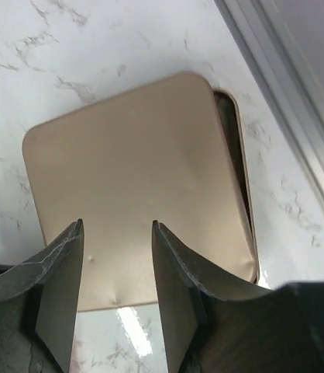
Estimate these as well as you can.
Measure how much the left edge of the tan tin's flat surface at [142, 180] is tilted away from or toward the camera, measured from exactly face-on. away by 13°
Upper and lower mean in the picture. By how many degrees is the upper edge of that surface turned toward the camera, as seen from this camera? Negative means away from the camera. 3
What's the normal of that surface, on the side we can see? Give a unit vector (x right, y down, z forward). x=-0.16, y=0.06, z=-0.99
